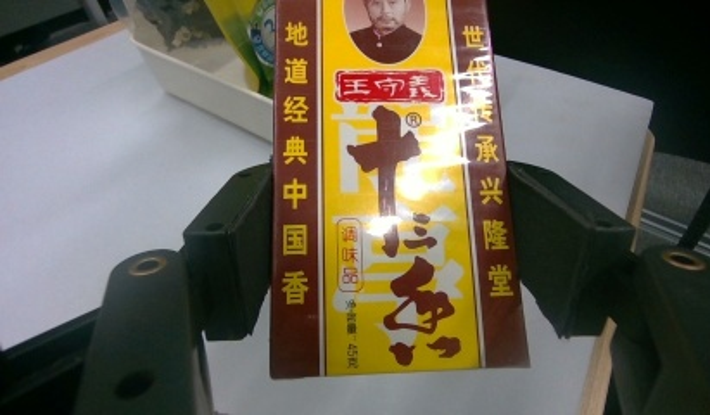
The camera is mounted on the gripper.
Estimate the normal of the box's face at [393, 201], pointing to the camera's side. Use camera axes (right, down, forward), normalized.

x=0.03, y=-0.21, z=-0.98

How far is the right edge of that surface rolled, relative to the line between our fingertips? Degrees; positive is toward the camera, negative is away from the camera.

-3

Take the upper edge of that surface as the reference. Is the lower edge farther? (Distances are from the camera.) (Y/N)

N

